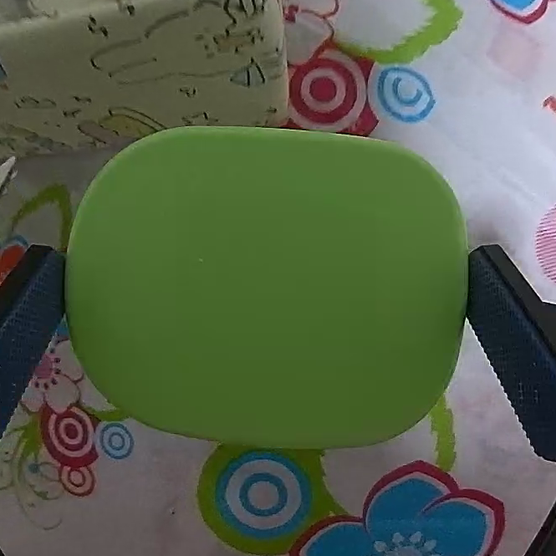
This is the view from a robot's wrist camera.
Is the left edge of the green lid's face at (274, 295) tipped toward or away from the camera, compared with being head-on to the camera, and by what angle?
1° away

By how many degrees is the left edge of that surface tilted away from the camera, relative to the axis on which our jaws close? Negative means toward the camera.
3

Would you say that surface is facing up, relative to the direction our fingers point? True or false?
True

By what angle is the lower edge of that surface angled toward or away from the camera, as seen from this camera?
7° away

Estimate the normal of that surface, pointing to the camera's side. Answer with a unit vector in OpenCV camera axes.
(-0.02, 0.09, -1.00)

